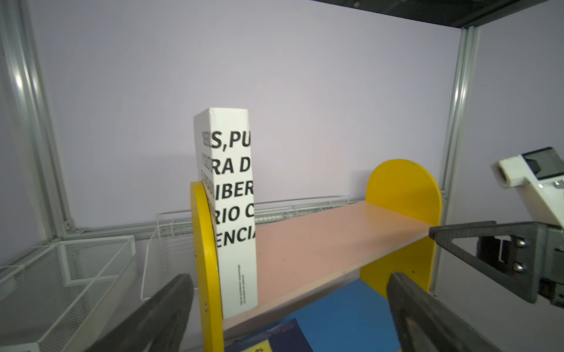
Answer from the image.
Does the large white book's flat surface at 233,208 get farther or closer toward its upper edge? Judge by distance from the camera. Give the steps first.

Normal (right, down, forward): x=0.46, y=0.19, z=-0.87
Result: closer

